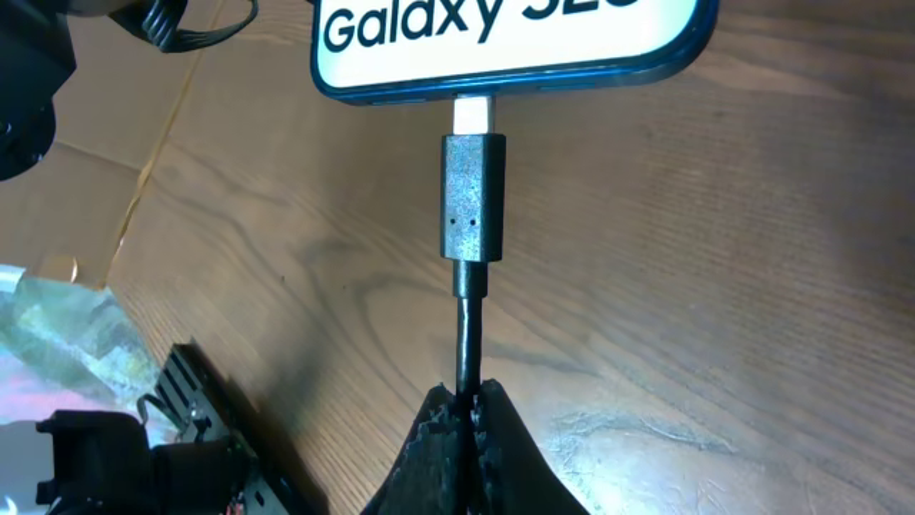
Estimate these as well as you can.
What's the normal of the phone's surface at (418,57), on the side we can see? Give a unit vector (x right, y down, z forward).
(-0.47, 0.02, -0.88)

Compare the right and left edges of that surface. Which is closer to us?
Right

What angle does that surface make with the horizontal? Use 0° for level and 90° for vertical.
17°

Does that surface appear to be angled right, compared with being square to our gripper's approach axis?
No

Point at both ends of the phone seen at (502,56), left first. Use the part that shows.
(310,63) and (711,49)

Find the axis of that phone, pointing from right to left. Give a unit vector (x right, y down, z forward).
(-0.89, -0.15, 0.42)

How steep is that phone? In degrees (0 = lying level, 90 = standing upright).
13°

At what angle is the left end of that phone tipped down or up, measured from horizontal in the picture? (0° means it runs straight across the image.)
2° down

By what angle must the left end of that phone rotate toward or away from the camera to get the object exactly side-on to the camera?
Turn it 25° toward the camera

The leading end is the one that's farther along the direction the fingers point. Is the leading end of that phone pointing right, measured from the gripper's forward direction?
No

